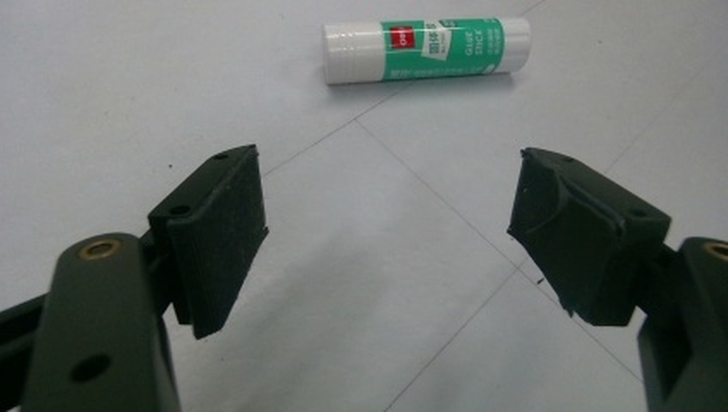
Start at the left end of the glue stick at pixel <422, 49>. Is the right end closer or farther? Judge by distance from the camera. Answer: farther
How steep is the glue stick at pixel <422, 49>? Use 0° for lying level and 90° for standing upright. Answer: 1°
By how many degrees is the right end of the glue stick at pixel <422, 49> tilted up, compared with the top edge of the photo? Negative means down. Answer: 2
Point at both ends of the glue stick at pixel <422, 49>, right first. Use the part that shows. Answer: <530, 45> and <323, 53>
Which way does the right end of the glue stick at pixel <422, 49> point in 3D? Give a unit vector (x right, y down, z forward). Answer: x=0.99, y=-0.09, z=0.11
